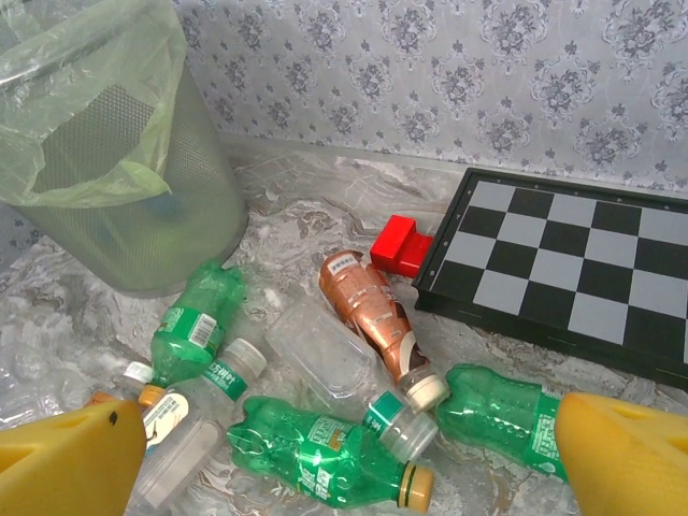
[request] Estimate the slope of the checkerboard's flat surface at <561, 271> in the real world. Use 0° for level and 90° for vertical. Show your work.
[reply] Normal (right, down, forward): (-0.21, -0.63, -0.75)
Up: (-0.20, -0.63, -0.75)
Result: 1 degree
